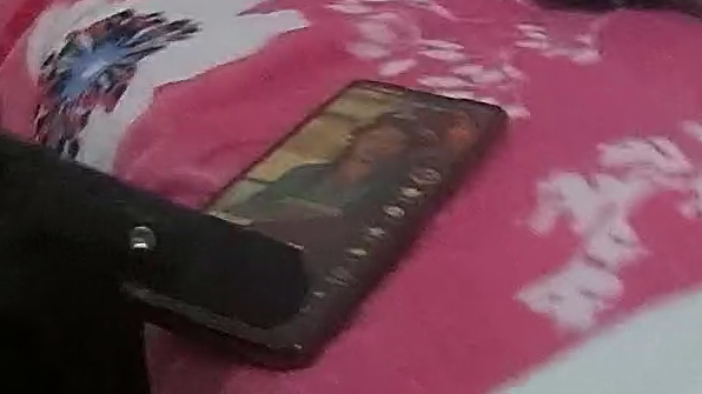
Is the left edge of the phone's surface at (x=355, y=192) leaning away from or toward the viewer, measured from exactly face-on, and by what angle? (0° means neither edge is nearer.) 7 degrees away from the viewer
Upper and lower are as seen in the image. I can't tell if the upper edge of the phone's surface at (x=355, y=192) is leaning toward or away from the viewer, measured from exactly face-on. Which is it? Away from the viewer
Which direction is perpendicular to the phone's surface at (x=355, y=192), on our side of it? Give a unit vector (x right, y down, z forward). (-0.07, -0.83, -0.55)
